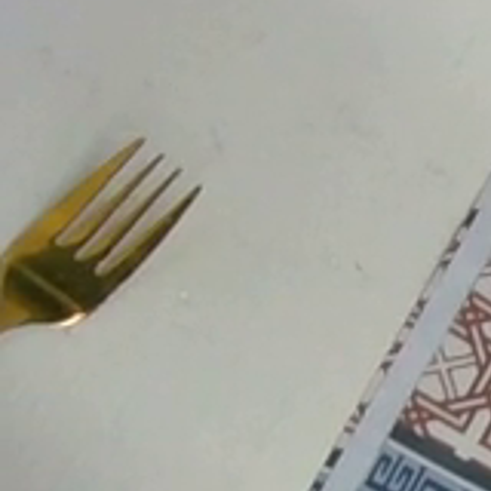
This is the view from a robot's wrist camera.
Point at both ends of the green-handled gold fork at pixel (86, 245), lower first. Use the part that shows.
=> (3, 334) and (165, 159)
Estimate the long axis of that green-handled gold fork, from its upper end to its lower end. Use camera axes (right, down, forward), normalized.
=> (-0.60, 0.76, -0.26)
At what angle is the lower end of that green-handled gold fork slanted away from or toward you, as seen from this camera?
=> Toward me by 12 deg.
